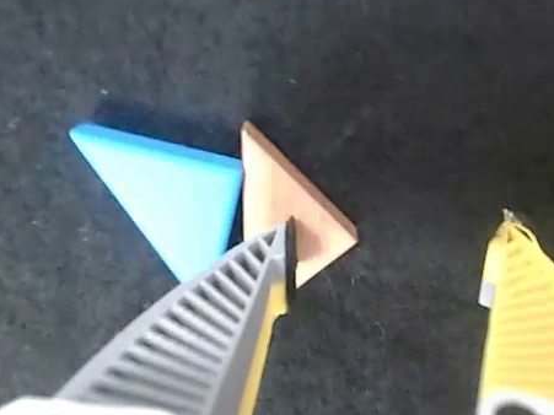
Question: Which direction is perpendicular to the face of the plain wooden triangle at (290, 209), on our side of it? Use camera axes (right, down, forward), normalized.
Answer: [-0.03, 0.46, -0.89]

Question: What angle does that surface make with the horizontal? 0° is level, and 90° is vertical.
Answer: 2 degrees

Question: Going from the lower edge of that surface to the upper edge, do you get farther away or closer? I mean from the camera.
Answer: Closer

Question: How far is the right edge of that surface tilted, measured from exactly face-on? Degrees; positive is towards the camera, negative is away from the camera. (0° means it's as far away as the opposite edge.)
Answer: 1

